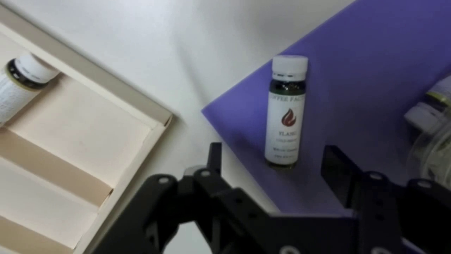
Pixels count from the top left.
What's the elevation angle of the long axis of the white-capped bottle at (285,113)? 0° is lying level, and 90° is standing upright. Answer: 2°
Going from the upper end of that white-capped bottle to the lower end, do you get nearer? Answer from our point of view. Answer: no
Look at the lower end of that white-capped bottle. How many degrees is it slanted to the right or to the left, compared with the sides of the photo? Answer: left by 5°
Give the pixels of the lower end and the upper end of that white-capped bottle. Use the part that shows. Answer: (280,169) and (290,55)
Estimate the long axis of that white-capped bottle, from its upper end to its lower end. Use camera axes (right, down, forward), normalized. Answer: [-0.01, 0.94, 0.35]
